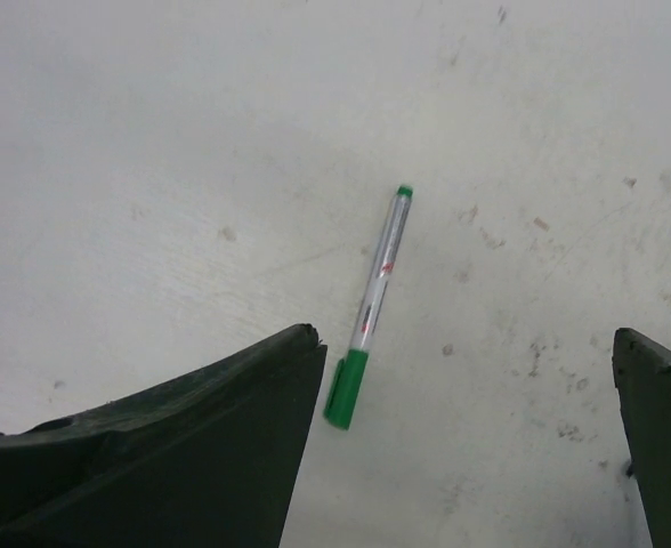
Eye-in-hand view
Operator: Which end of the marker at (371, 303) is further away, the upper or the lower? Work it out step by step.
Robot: Ends: upper (406, 185); lower (334, 427)
Axis, lower to upper (right, down, forward): [0.29, -0.93, 0.24]
Result: Upper
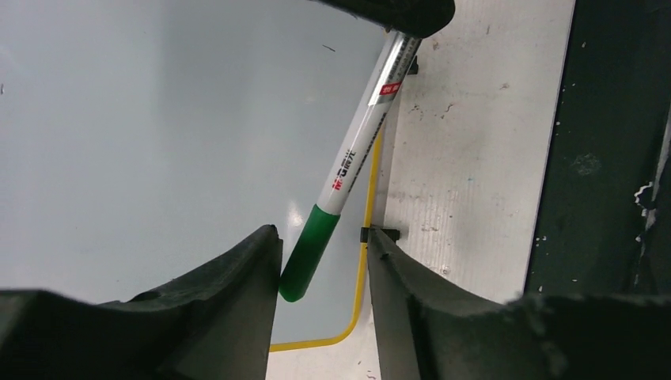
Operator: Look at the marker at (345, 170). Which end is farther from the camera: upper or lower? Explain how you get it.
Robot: Ends: lower (287, 300); upper (406, 32)
Axis, upper to lower (right, down, forward): [-0.38, 0.87, 0.32]
Result: Lower
